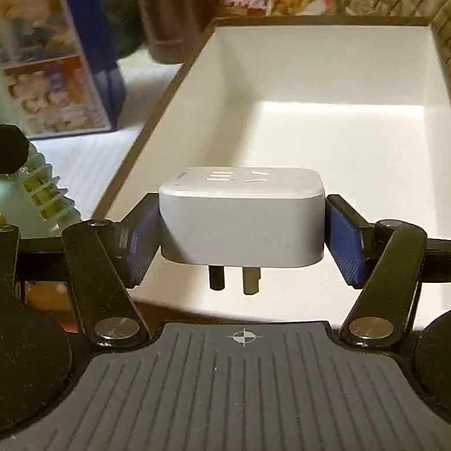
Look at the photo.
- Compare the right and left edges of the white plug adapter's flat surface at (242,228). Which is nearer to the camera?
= Right.
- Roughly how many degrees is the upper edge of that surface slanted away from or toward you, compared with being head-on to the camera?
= 25 degrees toward.
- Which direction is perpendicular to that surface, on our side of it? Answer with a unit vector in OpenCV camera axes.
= x=-0.18, y=0.41, z=-0.89
